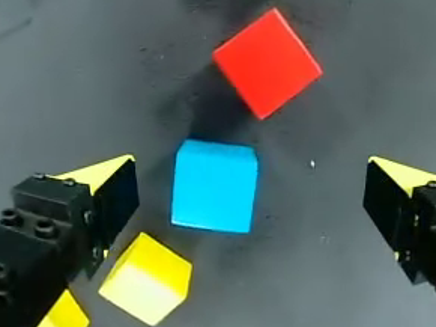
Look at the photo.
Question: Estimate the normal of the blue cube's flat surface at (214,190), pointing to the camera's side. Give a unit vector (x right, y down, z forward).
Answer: [-0.05, 0.23, -0.97]

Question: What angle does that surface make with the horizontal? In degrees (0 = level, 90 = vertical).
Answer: 1°

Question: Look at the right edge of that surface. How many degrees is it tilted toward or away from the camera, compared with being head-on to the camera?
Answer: 4° toward

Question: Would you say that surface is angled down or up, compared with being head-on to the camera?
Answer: down

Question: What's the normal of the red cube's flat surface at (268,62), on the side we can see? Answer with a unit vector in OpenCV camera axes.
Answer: [-0.03, 0.25, -0.97]

